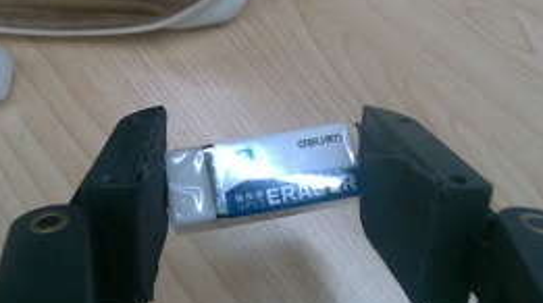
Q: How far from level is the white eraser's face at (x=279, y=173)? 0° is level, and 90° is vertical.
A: 15 degrees
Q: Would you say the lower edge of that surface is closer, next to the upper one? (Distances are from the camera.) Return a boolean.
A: true
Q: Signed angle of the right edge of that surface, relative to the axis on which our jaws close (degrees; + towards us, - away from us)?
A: -2
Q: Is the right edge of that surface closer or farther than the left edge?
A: farther
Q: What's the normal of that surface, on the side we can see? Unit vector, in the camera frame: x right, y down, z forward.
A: x=0.14, y=-0.22, z=-0.97
